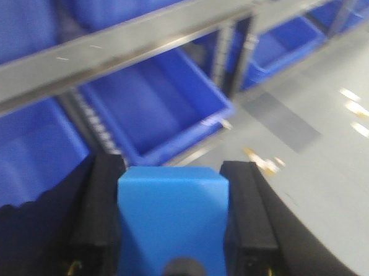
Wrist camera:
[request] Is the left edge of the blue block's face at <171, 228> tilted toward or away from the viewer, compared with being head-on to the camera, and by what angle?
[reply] toward by 3°
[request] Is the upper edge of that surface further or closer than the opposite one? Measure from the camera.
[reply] closer
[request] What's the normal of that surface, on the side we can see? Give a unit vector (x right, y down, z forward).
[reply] [0.10, 0.15, -0.98]
